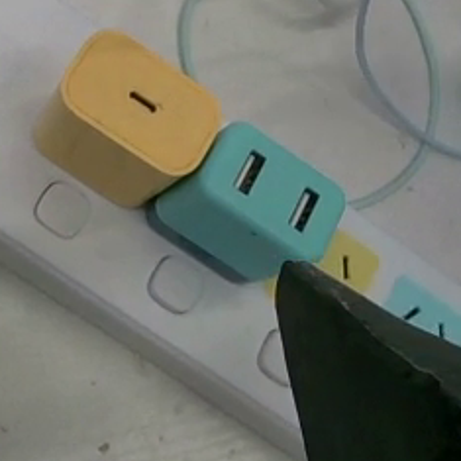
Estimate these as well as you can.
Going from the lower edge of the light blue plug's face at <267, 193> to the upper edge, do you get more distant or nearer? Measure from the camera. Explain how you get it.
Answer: Normal (right, down, forward): (0.40, -0.17, -0.90)
Result: More distant
